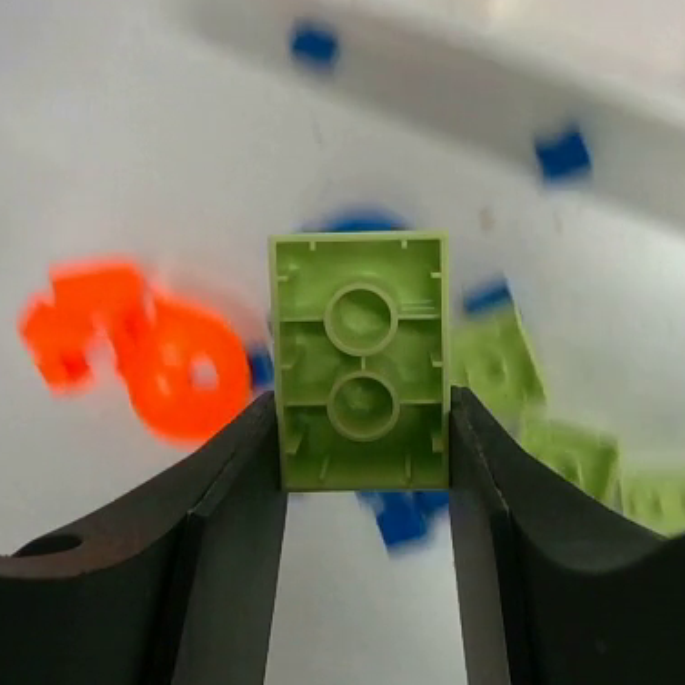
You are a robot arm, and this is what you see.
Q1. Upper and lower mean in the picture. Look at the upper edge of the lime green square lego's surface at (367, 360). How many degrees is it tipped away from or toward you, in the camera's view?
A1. toward me by 8 deg

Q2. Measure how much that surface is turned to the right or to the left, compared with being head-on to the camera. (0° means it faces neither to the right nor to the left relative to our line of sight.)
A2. to the left by 2 deg

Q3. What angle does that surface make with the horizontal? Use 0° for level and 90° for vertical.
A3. 13 deg

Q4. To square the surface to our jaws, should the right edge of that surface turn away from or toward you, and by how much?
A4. 0 deg

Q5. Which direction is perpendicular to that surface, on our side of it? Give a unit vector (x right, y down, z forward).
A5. (-0.07, 0.11, -0.99)

